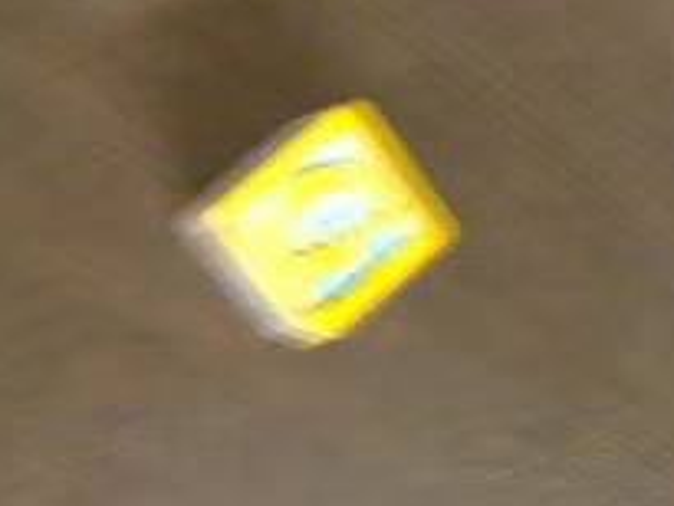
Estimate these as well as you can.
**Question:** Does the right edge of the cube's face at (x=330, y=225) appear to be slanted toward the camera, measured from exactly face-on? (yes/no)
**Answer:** No.

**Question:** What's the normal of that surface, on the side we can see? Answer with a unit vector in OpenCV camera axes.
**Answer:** x=0.30, y=0.02, z=-0.95

